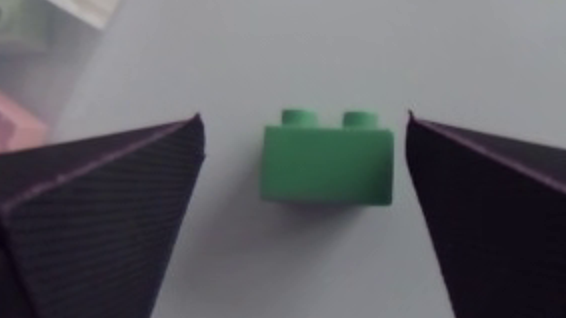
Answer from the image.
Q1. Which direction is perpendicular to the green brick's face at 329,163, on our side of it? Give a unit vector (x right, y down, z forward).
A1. (-0.11, 0.03, -0.99)

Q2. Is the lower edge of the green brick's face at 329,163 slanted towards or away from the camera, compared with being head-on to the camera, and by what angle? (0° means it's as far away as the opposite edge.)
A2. Away from the camera by 2°.

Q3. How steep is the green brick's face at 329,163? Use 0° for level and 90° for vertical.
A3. 1°.

